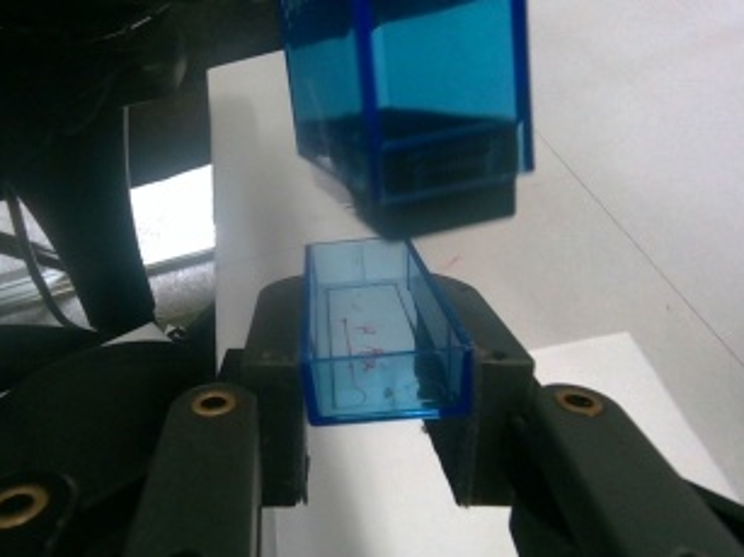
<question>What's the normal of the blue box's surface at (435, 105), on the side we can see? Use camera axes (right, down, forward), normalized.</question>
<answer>(0.19, 0.36, -0.92)</answer>
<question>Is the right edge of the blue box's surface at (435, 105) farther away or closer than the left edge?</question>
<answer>farther away</answer>
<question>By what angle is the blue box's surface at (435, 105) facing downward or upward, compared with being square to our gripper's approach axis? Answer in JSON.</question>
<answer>{"direction": "down", "degrees": 4}</answer>
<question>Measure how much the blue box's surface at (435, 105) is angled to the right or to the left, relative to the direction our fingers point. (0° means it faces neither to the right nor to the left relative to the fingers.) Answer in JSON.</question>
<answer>{"direction": "right", "degrees": 5}</answer>
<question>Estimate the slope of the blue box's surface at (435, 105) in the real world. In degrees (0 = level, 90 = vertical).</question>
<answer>66 deg</answer>
